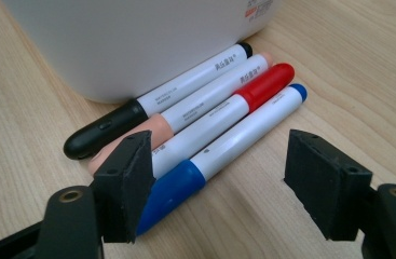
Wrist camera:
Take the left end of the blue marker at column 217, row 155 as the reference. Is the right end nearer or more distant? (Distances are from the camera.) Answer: More distant.
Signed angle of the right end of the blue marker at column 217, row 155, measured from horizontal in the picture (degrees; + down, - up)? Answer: -38
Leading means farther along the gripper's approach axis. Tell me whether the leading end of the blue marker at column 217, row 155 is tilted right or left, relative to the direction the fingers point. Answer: Right.
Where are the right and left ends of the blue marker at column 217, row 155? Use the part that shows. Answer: column 303, row 87 and column 130, row 223
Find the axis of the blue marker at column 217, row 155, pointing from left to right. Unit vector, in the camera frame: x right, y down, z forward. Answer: x=0.77, y=-0.54, z=0.34
